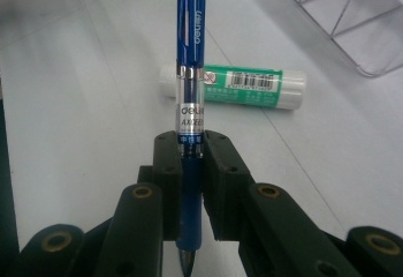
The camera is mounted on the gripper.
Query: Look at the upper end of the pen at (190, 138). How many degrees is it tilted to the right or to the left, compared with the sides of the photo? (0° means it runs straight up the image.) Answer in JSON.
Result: {"direction": "none", "degrees": 0}
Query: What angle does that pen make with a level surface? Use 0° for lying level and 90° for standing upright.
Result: 29°
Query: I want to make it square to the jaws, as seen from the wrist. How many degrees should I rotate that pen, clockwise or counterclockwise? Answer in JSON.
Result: {"turn": "CW", "degrees": 1}
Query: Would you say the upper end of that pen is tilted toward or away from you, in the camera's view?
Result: toward
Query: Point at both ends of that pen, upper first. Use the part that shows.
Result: (190, 0) and (191, 276)
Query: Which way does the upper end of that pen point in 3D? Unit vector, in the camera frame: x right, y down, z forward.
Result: [0.00, -0.99, -0.13]
